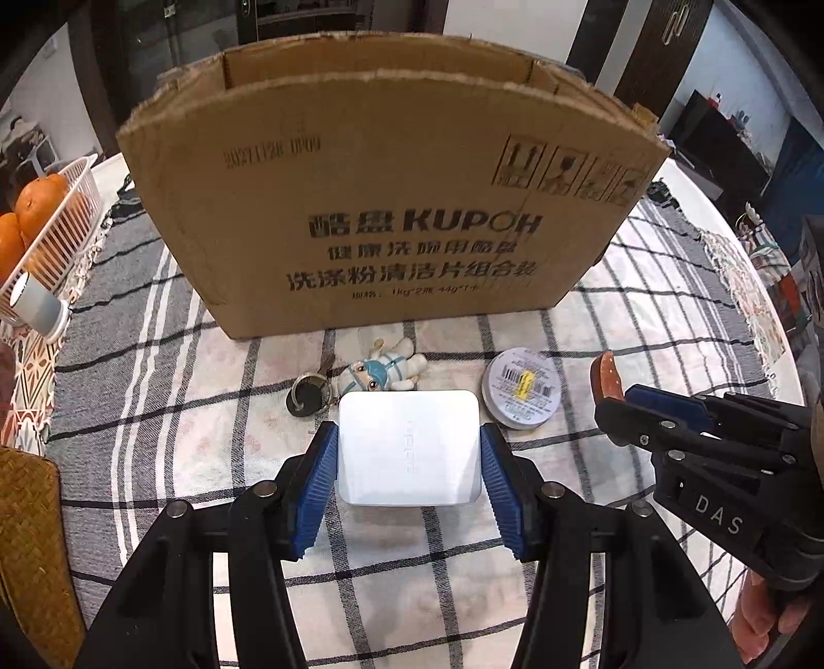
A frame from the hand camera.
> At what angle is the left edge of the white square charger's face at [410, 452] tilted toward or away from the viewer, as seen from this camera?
1° toward the viewer
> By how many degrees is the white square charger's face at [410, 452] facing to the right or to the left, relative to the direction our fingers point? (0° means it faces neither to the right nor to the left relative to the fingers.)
0°
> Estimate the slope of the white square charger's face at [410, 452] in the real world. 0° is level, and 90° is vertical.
14°
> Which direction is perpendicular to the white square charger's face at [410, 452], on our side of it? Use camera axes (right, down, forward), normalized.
(0.02, -0.26, -0.97)
